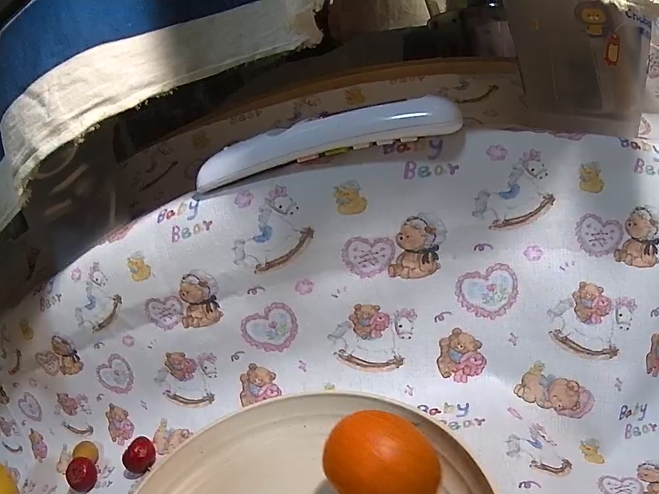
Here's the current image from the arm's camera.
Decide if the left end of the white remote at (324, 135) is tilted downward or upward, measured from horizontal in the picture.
down
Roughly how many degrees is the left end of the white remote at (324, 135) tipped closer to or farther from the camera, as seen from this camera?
17 degrees farther
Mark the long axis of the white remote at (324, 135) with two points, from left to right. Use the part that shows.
(193, 180) and (462, 114)
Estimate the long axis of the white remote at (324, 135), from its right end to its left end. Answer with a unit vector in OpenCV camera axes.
[-0.94, 0.17, 0.30]
